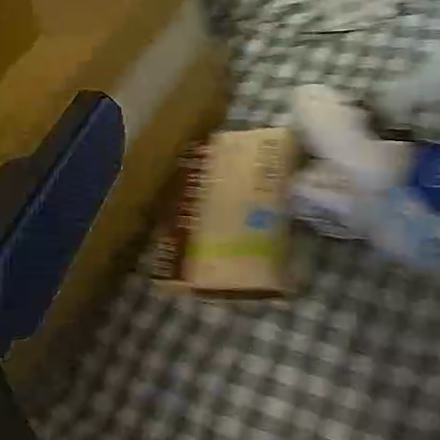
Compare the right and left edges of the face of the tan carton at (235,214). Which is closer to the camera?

right

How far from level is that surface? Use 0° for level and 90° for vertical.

2 degrees

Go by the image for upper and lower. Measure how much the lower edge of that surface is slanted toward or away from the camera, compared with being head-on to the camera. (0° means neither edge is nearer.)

toward by 29 degrees

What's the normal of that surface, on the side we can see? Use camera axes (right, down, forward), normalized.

[-0.39, -0.45, -0.80]

